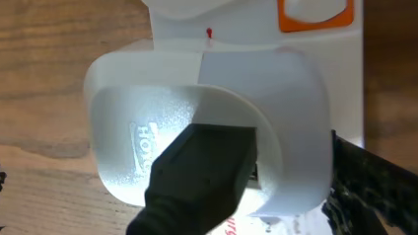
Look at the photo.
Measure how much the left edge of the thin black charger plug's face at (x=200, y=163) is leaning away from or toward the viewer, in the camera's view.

3 deg away.

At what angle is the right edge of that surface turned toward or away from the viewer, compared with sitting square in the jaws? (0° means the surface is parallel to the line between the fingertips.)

5 deg toward.

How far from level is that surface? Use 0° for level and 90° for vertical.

90 deg.

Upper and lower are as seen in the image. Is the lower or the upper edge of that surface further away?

Upper.

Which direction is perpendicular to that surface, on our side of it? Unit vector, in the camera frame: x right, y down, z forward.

[-0.03, -0.92, -0.40]

